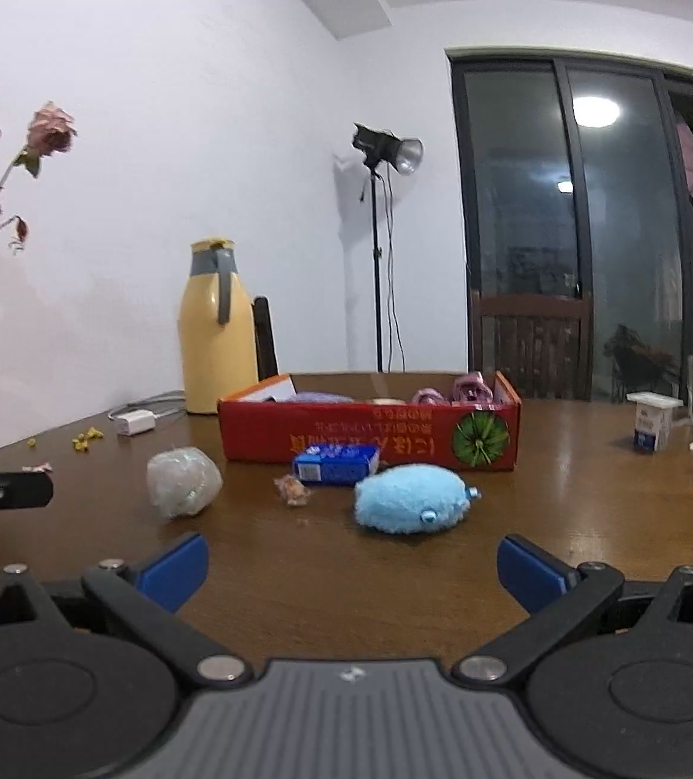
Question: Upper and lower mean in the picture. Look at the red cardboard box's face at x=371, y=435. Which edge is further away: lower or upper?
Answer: Lower.

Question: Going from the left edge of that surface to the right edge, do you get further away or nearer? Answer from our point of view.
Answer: Nearer.

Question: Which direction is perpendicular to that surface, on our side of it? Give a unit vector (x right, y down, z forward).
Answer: [-0.24, 0.21, -0.95]

